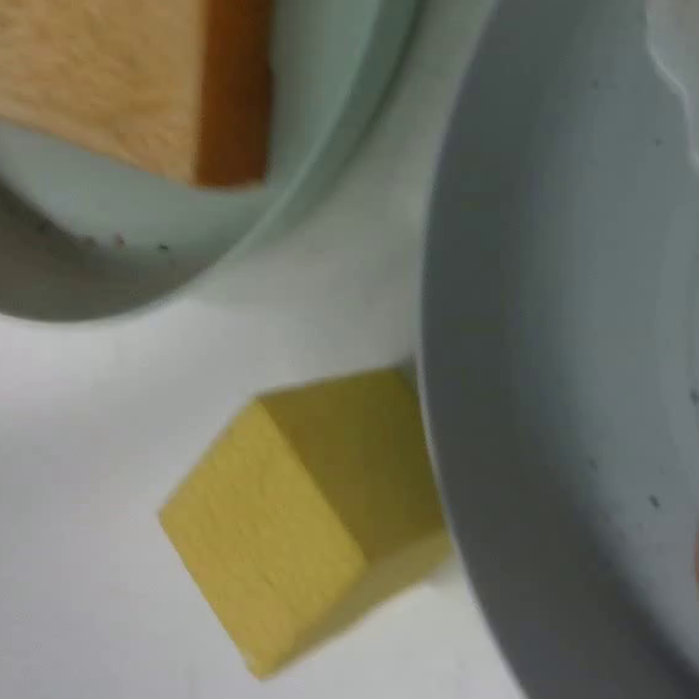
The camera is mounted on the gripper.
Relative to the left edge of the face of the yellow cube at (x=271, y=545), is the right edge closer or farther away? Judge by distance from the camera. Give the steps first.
Normal (right, down, forward): x=-0.65, y=0.11, z=-0.75
Result: closer
